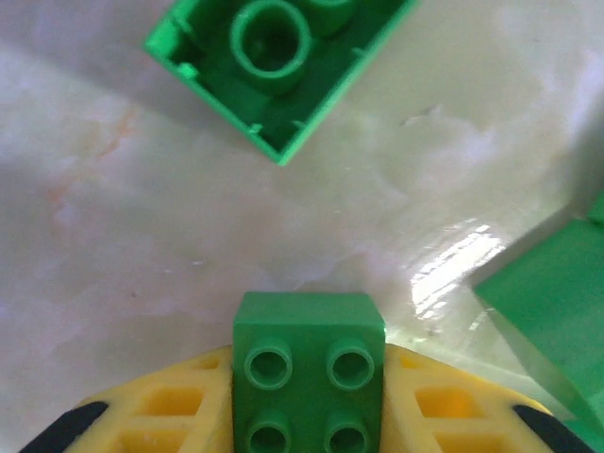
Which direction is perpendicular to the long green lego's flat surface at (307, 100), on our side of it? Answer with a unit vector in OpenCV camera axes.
[-0.01, 0.17, -0.99]
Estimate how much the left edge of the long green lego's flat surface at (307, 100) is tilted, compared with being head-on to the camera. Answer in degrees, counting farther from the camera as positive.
0
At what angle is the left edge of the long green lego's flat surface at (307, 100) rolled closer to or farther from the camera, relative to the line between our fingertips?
0°
